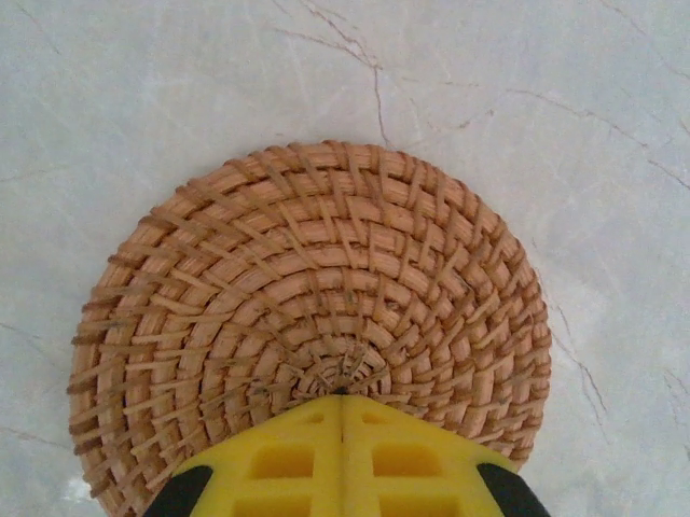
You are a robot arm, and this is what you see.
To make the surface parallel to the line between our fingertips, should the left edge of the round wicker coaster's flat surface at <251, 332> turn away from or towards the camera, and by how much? turn it 10° away from the camera
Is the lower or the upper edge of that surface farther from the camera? lower
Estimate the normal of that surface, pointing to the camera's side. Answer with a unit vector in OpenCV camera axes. [0.19, 0.17, -0.97]
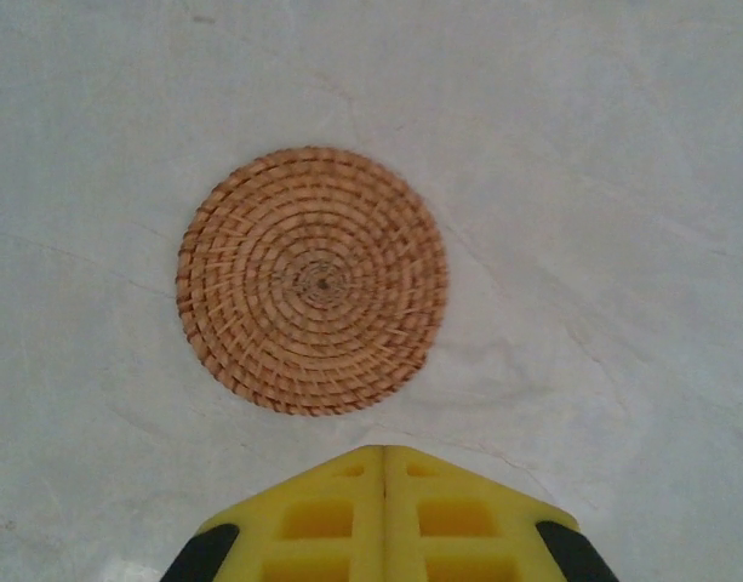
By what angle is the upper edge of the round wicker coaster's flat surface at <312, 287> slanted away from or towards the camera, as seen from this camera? 0°
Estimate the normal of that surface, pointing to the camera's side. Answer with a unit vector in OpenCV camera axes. [0.14, 0.01, -0.99]
